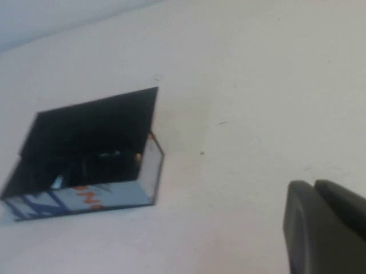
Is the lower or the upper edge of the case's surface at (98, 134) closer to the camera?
The lower edge

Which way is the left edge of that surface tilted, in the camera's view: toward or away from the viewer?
Away from the viewer

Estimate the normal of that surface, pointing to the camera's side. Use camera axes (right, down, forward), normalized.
[-0.38, -0.60, -0.70]

